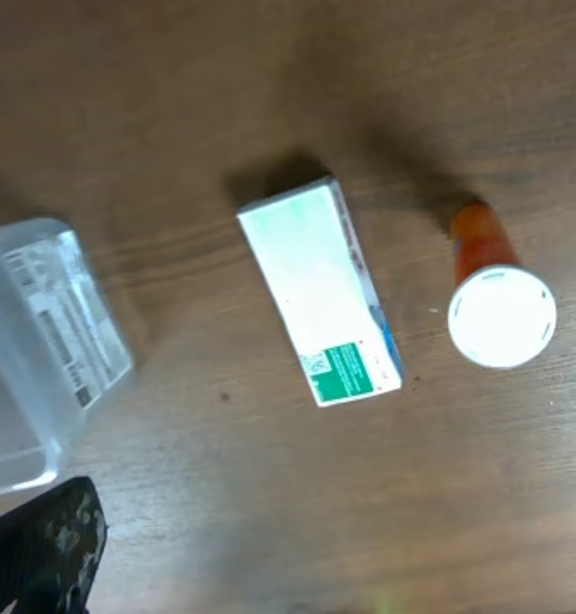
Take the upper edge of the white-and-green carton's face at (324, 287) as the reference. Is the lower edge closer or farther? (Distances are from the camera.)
Farther
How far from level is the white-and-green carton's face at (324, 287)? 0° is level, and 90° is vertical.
1 degree
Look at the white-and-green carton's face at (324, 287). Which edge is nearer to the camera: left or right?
Right
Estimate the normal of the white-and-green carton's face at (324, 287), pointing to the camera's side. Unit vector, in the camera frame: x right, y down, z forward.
[-0.23, 0.35, -0.91]
